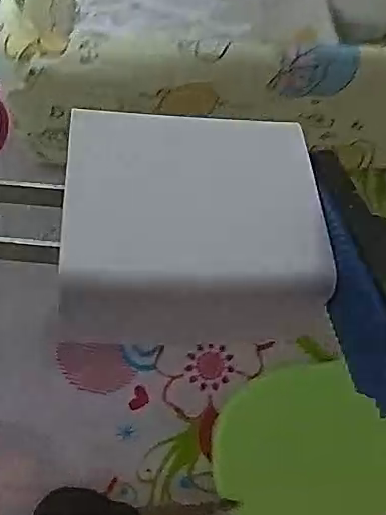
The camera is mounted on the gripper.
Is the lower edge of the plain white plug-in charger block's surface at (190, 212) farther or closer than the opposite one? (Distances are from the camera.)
Closer
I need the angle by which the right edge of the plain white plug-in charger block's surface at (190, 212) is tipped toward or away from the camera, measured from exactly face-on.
6 deg away from the camera
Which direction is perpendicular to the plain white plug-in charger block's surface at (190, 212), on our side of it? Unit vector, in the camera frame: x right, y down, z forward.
(0.10, -0.40, -0.91)
